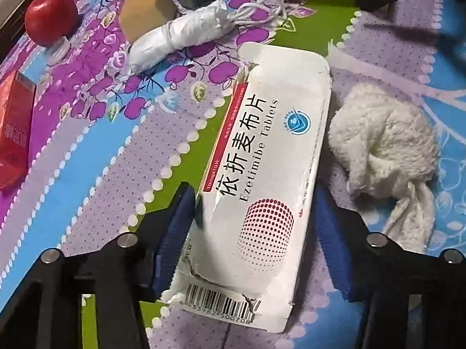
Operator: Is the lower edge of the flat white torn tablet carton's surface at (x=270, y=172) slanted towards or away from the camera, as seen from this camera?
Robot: towards
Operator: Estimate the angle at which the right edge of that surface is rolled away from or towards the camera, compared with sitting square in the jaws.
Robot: 1 degree towards
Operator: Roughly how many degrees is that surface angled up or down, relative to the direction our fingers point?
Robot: 41 degrees up
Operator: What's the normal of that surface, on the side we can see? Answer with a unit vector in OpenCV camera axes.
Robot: x=-0.07, y=-0.24, z=-0.97
